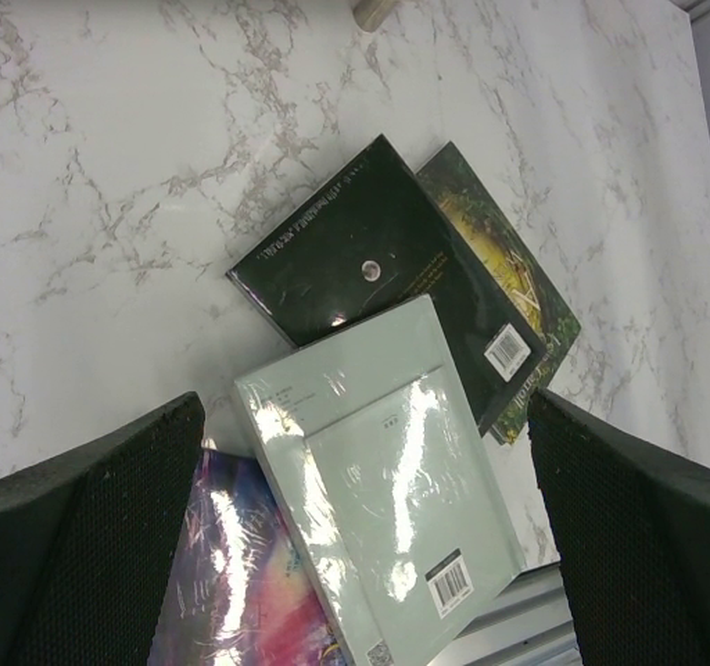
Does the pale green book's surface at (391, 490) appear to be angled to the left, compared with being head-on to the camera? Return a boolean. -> false
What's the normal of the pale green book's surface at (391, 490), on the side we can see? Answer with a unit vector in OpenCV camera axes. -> x=0.51, y=-0.12, z=-0.85
